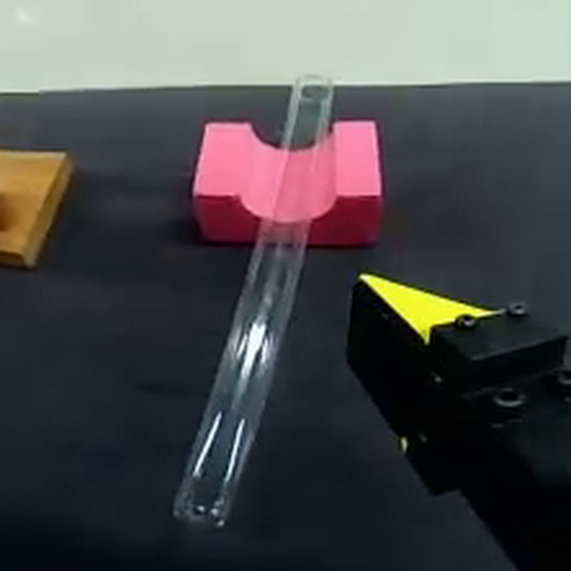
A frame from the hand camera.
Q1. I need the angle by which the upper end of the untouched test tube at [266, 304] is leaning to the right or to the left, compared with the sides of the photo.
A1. to the right by 16 degrees

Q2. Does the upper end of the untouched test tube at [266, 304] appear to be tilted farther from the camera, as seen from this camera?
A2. yes

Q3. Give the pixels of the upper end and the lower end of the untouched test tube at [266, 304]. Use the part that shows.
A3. [321, 77] and [193, 523]

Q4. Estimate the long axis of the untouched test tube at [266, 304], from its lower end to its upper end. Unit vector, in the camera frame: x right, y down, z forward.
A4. x=0.24, y=-0.94, z=0.24

